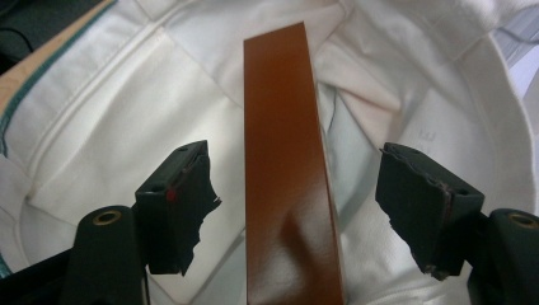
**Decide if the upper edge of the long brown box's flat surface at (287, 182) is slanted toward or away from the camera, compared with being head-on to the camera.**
Away

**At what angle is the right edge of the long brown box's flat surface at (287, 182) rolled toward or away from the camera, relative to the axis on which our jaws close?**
Toward by 18°

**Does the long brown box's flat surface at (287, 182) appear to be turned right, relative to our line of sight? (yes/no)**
No

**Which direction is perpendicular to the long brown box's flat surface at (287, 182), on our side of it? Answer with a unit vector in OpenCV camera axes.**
x=-0.30, y=-0.38, z=-0.87

